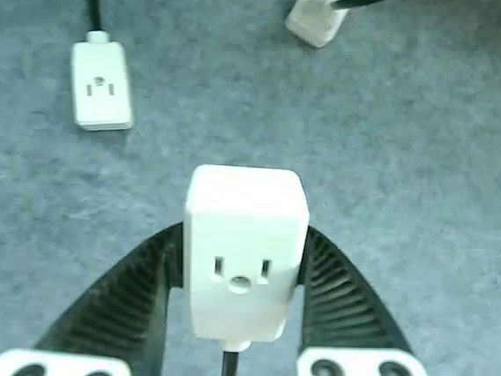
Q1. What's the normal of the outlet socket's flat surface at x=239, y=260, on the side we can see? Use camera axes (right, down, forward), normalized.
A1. [0.09, 0.50, -0.86]

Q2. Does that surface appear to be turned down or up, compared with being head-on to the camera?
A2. Down.

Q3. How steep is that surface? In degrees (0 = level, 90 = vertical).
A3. 24°.

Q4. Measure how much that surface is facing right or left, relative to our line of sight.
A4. 5° right.

